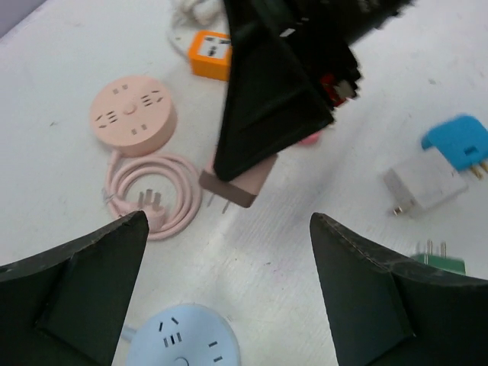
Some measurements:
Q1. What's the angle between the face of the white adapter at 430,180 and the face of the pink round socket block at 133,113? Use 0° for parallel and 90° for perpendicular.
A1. 1 degree.

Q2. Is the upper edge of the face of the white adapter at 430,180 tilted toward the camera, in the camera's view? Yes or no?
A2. No.

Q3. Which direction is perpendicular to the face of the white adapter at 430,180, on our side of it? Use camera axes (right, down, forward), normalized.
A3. [-0.04, -0.35, -0.94]

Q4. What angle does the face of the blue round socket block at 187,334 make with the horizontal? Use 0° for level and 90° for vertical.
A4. 0 degrees.

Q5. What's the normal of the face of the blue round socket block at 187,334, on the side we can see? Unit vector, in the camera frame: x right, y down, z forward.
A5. [-0.04, -0.37, -0.93]

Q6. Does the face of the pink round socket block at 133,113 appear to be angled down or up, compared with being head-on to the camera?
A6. Up.

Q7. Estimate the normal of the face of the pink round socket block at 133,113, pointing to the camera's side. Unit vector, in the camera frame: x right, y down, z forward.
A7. [-0.03, -0.35, -0.93]

